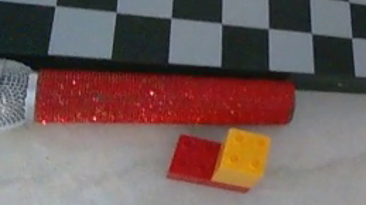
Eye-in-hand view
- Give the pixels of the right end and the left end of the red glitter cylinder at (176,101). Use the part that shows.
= (294,105) and (36,96)
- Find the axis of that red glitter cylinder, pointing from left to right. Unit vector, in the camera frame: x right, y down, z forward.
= (0.99, 0.05, 0.12)
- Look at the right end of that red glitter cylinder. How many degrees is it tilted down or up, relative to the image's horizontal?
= 2 deg down
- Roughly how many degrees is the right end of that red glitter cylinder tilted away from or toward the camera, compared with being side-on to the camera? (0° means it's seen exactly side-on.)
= 6 deg away
